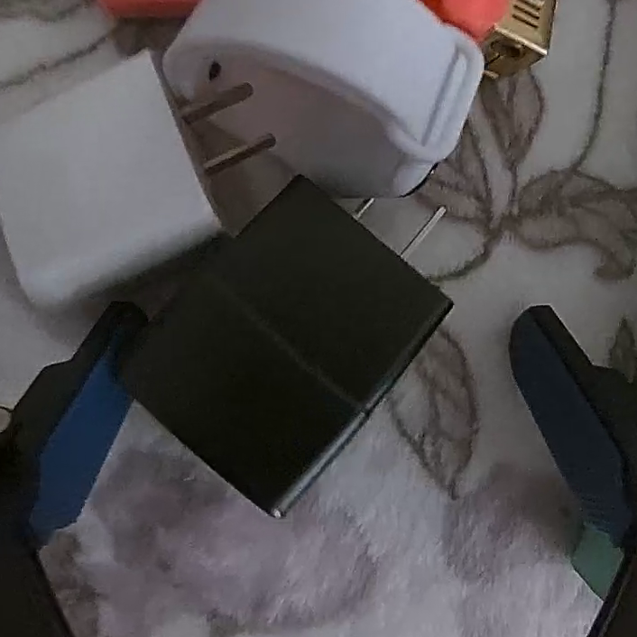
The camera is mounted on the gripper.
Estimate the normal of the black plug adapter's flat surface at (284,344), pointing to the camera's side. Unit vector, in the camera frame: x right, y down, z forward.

x=0.06, y=-0.04, z=-1.00

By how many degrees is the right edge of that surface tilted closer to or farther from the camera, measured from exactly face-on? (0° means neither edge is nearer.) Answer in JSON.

{"direction": "none", "degrees": 0}

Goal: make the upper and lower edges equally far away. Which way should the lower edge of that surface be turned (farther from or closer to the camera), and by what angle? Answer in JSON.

{"turn": "none", "degrees": 0}

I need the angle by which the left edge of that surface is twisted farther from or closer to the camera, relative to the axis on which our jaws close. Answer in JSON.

{"direction": "closer", "degrees": 4}

